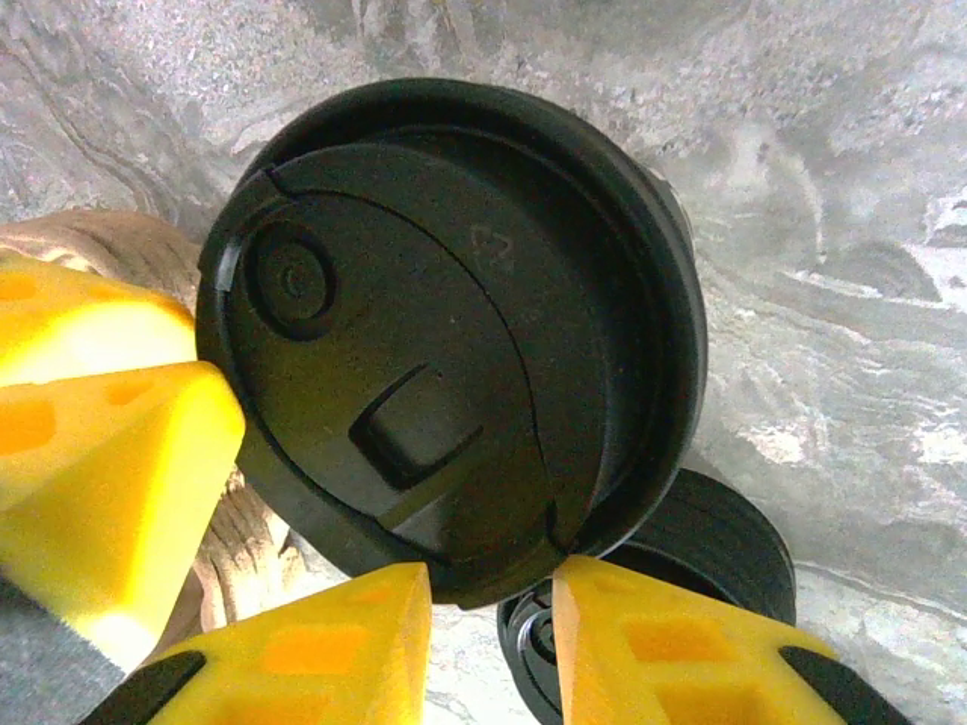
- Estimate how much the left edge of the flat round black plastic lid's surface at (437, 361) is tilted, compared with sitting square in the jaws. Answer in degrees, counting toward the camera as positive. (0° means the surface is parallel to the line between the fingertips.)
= -25
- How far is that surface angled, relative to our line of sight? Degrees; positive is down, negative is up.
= 21
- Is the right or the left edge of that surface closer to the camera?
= The right edge.
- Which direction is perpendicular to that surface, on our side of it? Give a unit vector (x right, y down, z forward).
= x=-0.43, y=0.31, z=-0.85
